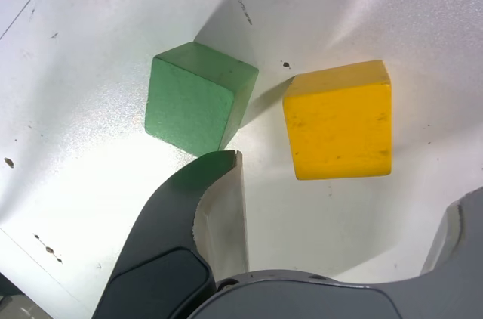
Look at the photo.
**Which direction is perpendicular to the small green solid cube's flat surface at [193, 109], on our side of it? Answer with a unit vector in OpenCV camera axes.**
x=-0.33, y=0.43, z=-0.84

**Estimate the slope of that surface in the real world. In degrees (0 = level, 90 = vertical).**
3 degrees

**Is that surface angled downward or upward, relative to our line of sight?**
Downward

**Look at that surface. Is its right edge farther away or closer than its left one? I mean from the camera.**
Closer

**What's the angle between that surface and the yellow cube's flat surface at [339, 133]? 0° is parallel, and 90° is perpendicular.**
1 degree

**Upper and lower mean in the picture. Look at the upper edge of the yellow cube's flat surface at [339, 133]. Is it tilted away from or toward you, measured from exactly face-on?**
Toward me

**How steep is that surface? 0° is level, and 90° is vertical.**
3 degrees

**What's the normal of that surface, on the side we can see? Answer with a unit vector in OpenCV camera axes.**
x=-0.31, y=0.43, z=-0.85

